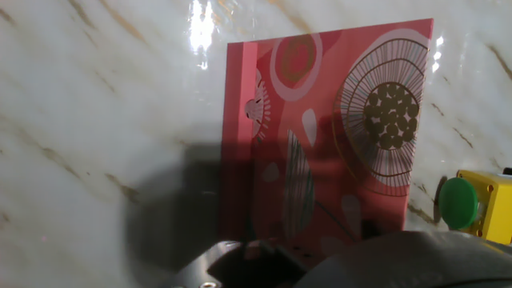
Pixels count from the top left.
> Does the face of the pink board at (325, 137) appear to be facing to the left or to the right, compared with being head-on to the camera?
to the left
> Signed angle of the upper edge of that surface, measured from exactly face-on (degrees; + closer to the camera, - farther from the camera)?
1
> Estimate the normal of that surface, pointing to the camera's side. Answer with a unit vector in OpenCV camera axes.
(-0.85, 0.03, -0.53)
